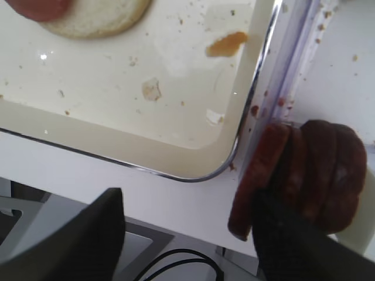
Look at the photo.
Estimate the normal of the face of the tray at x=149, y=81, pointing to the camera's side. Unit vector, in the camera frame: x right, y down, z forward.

[-0.20, 0.39, -0.90]

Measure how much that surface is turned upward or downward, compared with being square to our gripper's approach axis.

0 deg

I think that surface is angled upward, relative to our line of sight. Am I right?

nope

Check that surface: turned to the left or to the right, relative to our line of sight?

left

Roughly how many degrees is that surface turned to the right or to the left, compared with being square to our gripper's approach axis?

left by 11 deg

